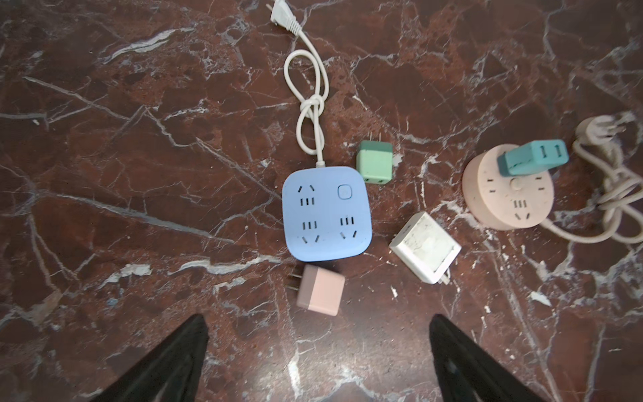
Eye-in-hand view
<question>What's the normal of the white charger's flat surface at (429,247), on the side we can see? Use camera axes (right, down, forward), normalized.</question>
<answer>[0.07, -0.20, -0.98]</answer>
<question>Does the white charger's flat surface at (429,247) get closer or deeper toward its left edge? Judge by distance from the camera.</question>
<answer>closer</answer>
